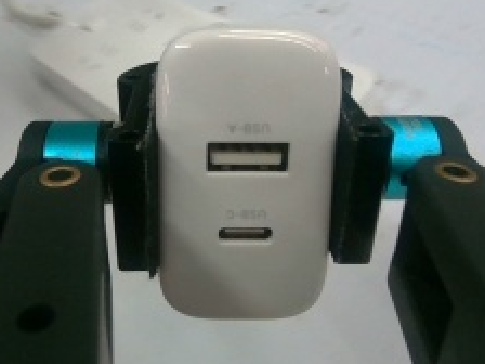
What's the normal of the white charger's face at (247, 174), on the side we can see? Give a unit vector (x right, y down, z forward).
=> [0.06, 0.33, -0.94]
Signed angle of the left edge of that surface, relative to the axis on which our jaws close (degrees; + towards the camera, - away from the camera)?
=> -3
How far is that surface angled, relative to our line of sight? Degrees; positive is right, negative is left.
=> 4
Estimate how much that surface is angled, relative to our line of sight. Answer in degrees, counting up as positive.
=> -18
